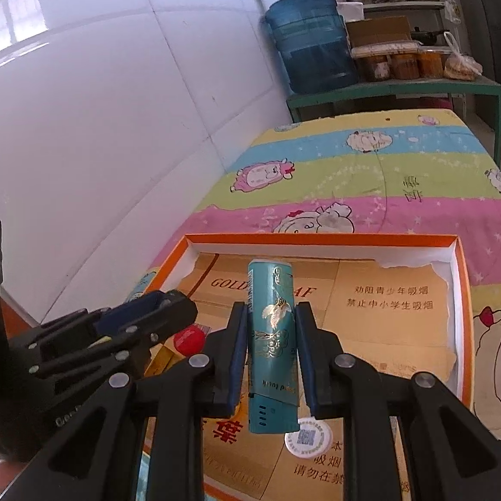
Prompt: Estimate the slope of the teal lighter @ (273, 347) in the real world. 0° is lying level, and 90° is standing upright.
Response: 20°

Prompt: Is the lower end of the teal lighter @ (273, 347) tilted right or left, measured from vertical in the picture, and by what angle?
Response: right by 2°

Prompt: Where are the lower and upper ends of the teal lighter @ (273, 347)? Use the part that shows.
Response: (275, 433) and (270, 259)

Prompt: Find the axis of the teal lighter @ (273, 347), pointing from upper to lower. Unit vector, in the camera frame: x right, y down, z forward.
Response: (-0.01, 0.89, -0.46)

